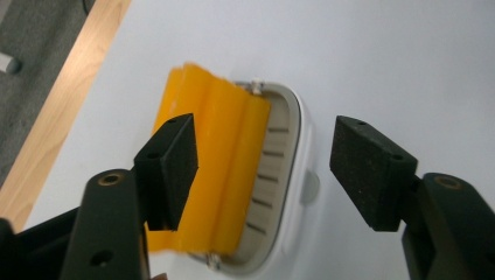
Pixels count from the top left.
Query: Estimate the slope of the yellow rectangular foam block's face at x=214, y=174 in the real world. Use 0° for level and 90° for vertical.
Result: 44 degrees.
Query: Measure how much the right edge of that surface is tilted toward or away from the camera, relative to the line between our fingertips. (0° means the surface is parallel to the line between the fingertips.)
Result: 36 degrees away from the camera.
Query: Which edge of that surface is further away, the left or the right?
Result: The right edge.
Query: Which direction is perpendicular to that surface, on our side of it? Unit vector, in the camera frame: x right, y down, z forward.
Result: (0.59, -0.05, -0.80)
